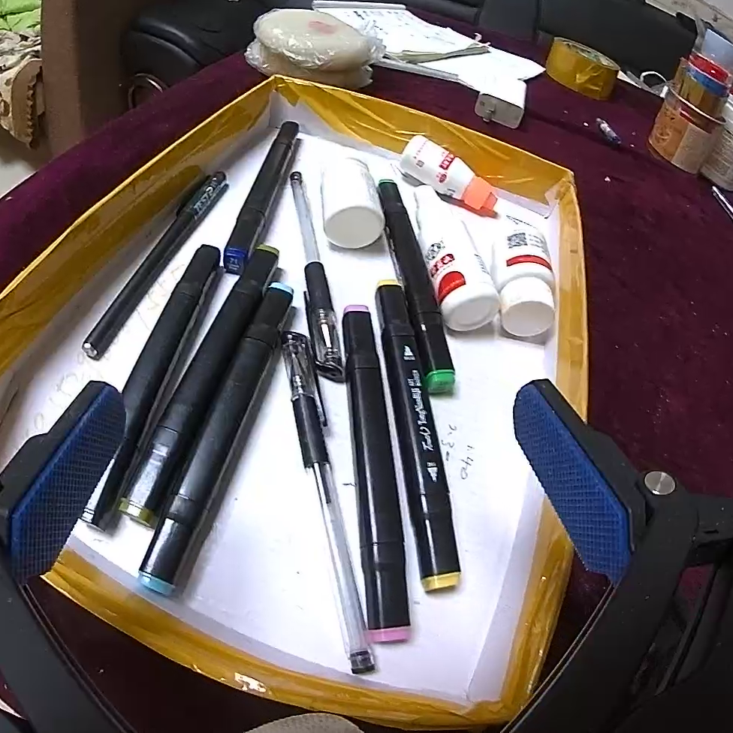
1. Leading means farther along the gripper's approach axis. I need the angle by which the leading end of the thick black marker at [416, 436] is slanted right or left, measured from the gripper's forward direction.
left by 4°
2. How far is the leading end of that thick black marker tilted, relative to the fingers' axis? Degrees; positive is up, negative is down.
30
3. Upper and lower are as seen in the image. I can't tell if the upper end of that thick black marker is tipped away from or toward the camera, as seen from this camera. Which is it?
away
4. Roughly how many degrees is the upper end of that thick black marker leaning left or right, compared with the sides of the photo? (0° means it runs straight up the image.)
left by 11°
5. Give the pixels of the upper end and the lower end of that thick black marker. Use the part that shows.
[385, 281] and [442, 588]
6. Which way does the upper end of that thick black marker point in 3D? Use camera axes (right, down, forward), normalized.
(-0.13, -0.86, 0.49)
